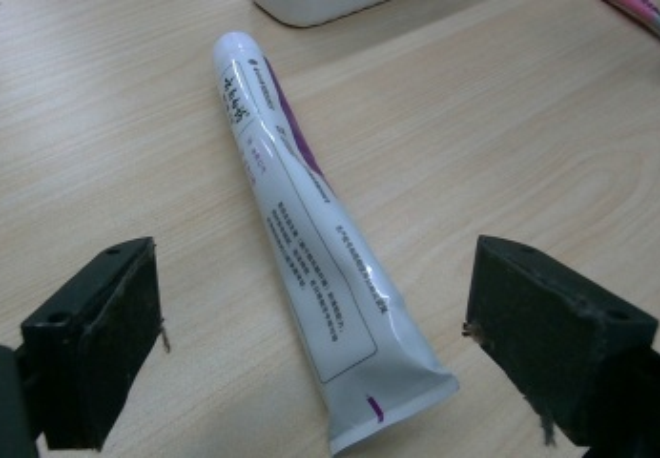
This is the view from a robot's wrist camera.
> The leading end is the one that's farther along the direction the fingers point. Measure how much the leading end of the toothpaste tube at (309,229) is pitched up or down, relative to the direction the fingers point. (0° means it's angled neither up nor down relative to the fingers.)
40 deg up.
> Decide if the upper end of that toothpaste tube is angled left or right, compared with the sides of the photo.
Left.
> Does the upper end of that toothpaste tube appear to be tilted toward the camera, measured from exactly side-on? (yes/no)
No.
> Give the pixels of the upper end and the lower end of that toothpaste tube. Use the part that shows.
(222,36) and (398,426)
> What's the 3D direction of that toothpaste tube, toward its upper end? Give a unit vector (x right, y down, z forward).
[-0.38, -0.80, 0.47]
